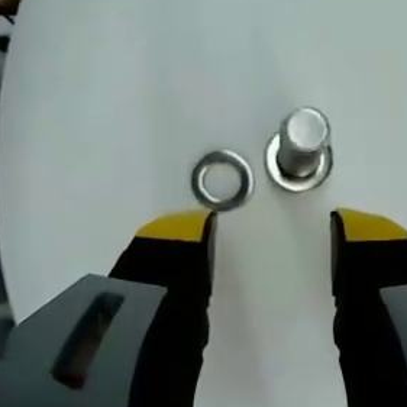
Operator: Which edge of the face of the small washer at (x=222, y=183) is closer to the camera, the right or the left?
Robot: Right
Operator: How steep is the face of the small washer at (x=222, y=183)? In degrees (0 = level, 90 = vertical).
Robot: 0°
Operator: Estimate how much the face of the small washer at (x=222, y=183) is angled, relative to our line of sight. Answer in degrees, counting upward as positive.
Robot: 8
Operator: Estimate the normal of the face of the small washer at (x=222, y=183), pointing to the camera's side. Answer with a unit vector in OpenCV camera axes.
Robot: x=-0.24, y=-0.07, z=-0.97
